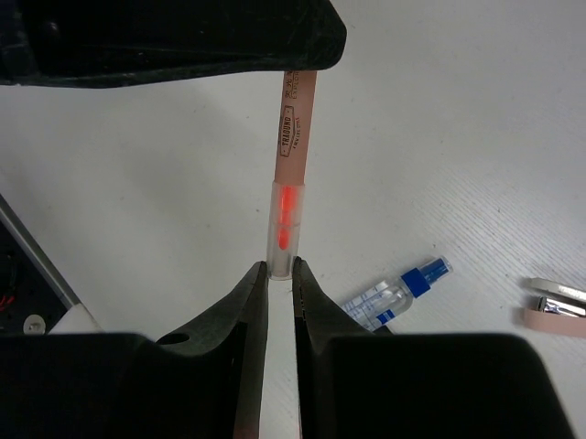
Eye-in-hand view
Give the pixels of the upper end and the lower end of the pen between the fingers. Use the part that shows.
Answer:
(301,70) and (278,279)
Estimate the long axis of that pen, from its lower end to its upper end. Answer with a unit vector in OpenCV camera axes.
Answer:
(0.11, -0.89, -0.45)
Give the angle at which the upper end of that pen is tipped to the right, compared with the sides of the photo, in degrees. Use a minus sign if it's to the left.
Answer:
6
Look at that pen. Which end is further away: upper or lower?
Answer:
Lower
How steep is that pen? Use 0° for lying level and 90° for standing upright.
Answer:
32°
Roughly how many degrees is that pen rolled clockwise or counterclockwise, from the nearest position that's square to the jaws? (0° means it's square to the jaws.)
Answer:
CW by 8°
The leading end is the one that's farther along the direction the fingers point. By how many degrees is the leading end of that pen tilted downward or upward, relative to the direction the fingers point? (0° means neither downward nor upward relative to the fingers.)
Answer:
Up by 67°
